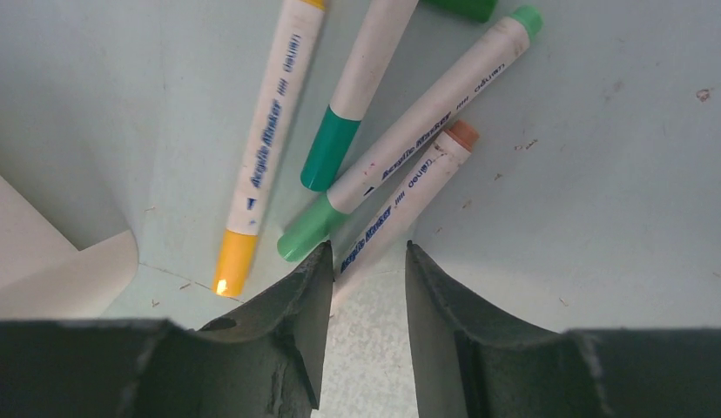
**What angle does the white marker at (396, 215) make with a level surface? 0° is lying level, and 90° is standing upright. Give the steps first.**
Ends: lower (322, 303); upper (470, 126)
Axis, upper to lower (right, down, forward): (-0.57, 0.73, 0.38)
Up: (-0.14, 0.28, -0.95)
Result: 5 deg

